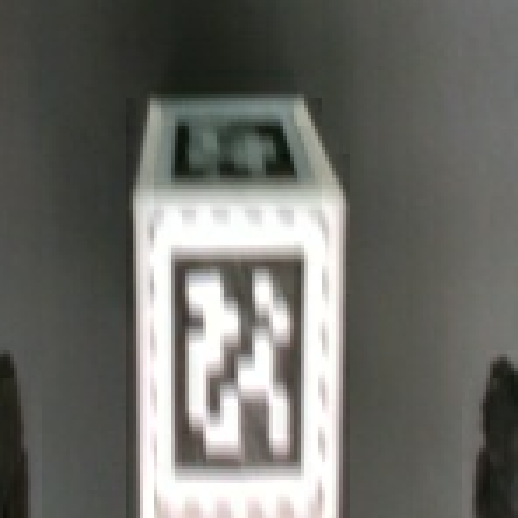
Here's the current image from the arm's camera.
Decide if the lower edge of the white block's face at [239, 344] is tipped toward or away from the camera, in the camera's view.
away from the camera
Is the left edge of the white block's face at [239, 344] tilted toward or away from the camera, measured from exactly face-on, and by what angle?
toward the camera by 5°
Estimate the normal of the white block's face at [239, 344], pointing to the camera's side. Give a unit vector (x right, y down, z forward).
[0.11, 0.32, -0.94]
